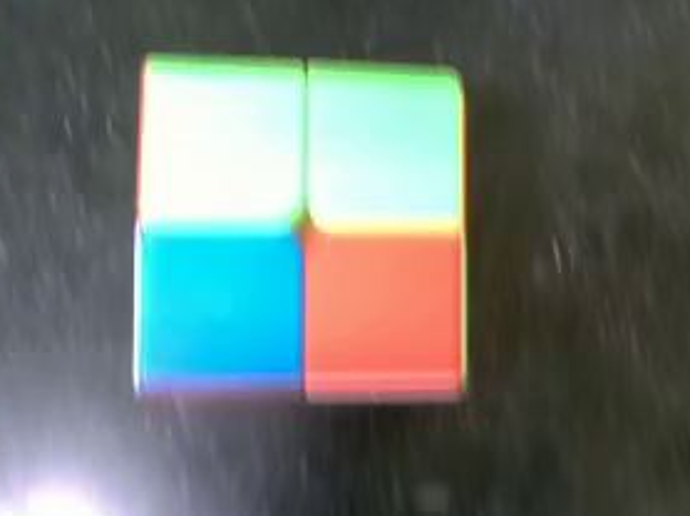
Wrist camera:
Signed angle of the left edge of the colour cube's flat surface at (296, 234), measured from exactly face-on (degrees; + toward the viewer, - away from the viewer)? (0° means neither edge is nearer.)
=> -4
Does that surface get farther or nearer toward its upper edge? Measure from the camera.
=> Farther
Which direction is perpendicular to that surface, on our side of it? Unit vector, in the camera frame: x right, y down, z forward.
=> (-0.01, -0.17, -0.99)
